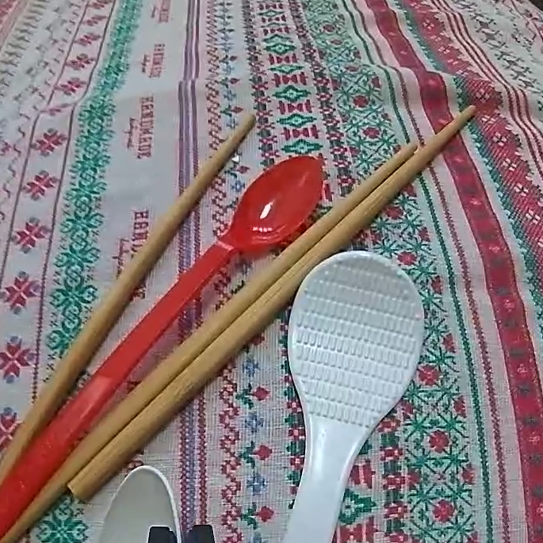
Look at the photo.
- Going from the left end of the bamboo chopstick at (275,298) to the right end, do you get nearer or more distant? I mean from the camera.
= More distant.
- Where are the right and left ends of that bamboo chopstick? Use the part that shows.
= (474,108) and (75,496)
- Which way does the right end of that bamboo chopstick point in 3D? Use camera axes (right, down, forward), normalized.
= [0.67, -0.64, 0.37]
